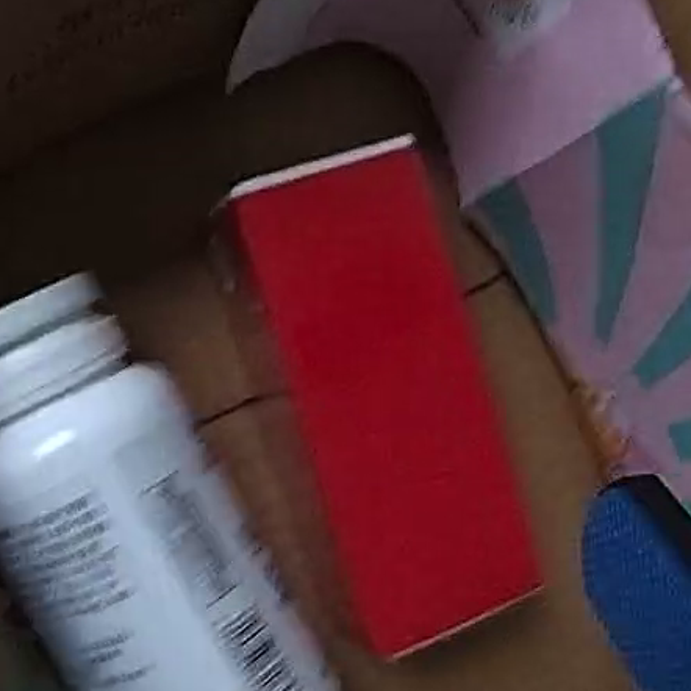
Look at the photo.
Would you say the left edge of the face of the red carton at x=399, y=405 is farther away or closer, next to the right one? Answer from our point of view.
closer
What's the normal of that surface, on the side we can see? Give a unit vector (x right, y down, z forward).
(0.31, -0.04, -0.95)
